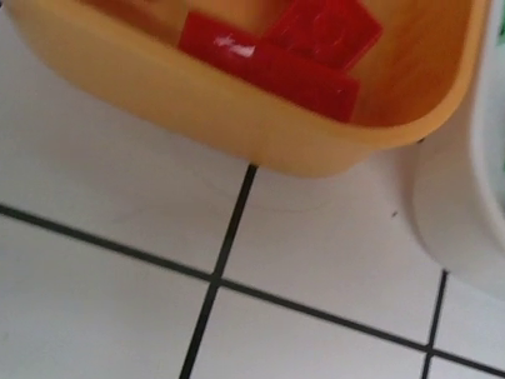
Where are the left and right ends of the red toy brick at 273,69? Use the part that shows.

183,26 and 354,107

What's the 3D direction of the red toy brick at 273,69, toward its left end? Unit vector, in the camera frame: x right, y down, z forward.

x=-0.94, y=-0.32, z=-0.15

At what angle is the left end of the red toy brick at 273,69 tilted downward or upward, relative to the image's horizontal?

25° upward

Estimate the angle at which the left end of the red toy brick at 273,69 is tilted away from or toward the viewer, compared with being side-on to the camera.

7° toward the viewer

